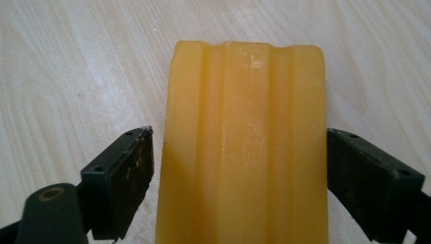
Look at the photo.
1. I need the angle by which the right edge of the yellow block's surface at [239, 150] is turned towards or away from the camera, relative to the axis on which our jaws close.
1° towards
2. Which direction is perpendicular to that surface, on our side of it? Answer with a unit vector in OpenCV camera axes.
x=-0.01, y=-0.14, z=-0.99
